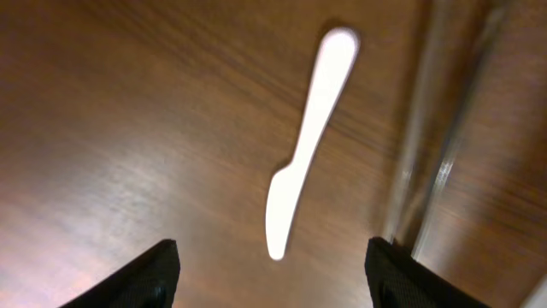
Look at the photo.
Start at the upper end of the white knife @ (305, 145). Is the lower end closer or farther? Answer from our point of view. farther
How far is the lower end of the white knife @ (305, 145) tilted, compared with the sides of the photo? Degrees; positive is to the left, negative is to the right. 20
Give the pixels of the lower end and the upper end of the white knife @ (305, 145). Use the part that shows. (263, 255) and (348, 29)
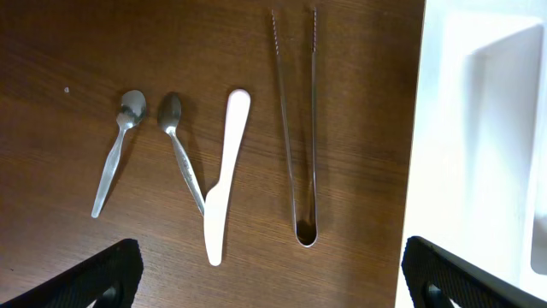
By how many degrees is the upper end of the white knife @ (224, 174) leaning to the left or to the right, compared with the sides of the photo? right by 11 degrees
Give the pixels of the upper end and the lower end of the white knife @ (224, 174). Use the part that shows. (242, 89) and (206, 264)
